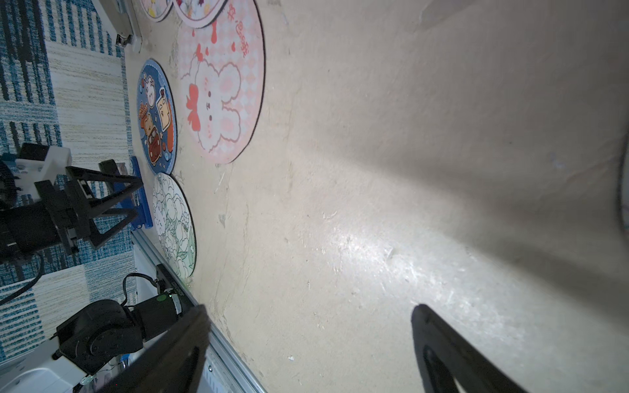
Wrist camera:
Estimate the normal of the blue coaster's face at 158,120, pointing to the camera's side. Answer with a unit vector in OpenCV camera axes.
x=-0.62, y=0.16, z=-0.77

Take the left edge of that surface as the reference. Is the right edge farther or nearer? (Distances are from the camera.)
Nearer

